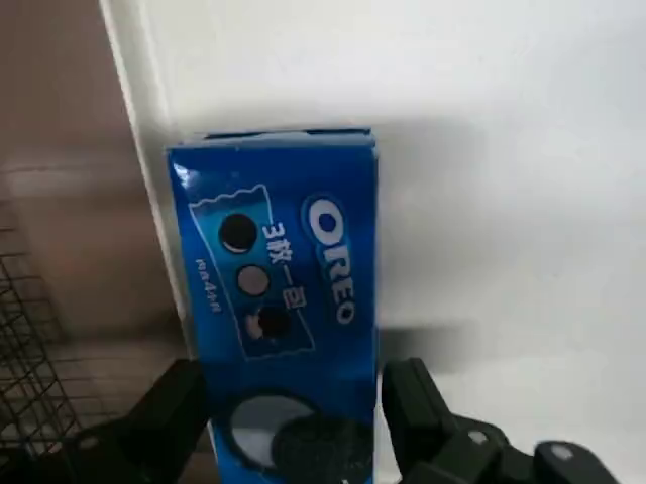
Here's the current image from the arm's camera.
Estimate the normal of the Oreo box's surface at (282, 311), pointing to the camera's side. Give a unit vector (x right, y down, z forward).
x=-0.11, y=0.31, z=-0.94
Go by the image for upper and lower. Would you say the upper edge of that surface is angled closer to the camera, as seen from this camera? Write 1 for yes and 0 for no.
1
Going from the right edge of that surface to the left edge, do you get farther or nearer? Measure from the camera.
farther
